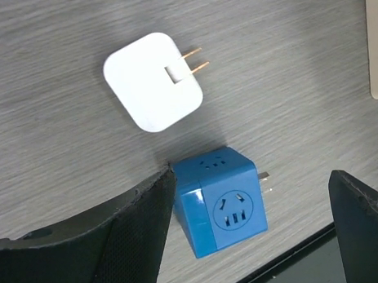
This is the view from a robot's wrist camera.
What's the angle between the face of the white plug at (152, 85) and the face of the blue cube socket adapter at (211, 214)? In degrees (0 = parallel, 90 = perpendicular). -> 3 degrees.
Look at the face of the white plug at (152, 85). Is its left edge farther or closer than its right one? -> Closer.
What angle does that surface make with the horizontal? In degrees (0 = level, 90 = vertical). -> 3 degrees.
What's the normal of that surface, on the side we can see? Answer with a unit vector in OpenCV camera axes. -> [0.26, 0.18, -0.95]
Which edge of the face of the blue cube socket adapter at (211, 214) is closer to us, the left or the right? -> The left edge.
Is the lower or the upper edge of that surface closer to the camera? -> The upper edge.
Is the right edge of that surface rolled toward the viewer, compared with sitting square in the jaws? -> No.
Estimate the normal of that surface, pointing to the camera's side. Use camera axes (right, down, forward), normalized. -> [0.21, 0.19, -0.96]
